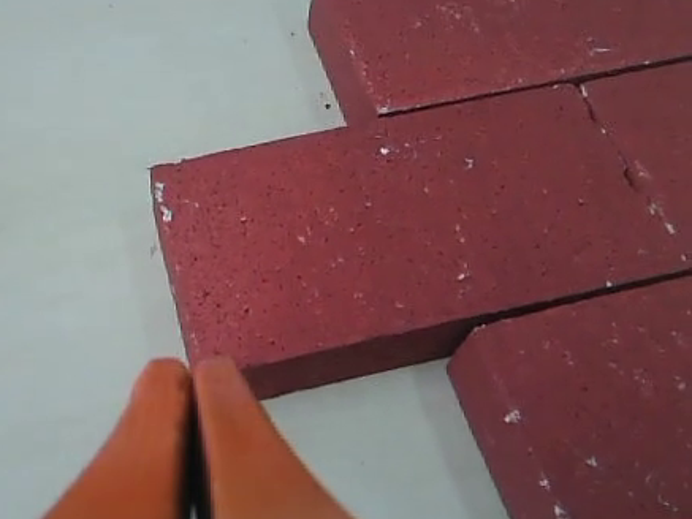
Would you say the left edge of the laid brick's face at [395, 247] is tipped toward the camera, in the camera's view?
Yes.

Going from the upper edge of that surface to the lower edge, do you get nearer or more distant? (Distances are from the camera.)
Nearer.

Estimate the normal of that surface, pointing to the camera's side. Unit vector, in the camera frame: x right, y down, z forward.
(0.15, -0.48, -0.86)

